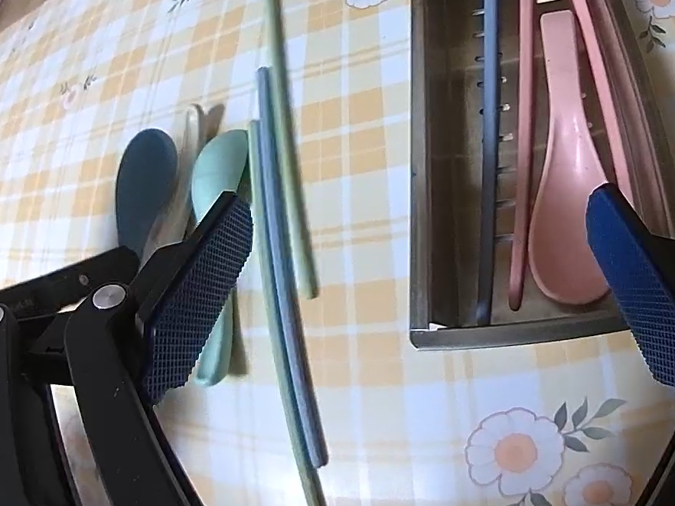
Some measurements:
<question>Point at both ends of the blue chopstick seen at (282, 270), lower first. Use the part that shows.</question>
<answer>(321, 467) and (263, 66)</answer>
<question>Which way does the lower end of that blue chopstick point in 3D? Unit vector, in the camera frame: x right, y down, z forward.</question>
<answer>[0.16, 0.94, -0.31]</answer>
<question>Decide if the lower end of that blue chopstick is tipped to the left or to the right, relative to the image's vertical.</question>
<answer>right</answer>
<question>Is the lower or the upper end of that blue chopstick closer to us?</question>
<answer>lower</answer>
